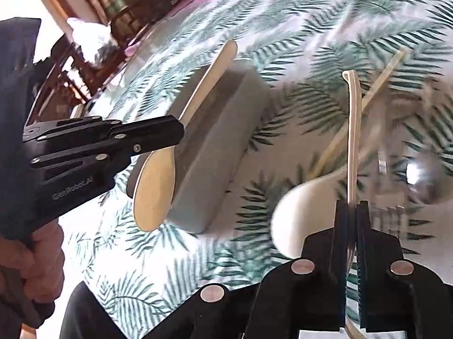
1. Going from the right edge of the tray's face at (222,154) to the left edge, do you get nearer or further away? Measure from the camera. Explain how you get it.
Normal (right, down, forward): [0.71, 0.13, -0.70]
Result: nearer
